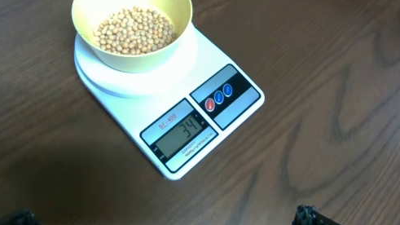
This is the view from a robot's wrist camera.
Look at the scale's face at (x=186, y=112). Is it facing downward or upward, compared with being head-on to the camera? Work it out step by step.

Normal (right, down, forward): x=0.22, y=-0.38, z=-0.90
Result: upward

